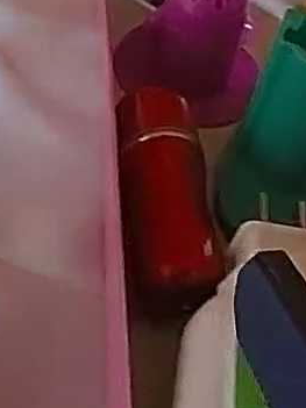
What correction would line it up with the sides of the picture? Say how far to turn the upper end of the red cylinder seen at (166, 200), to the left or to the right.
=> Turn it right by 9°
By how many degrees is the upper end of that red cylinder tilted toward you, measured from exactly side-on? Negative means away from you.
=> -30
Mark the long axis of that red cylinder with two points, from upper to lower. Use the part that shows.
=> (147, 86) and (182, 314)
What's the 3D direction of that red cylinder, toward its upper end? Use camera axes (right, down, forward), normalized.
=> x=-0.13, y=-0.86, z=0.49
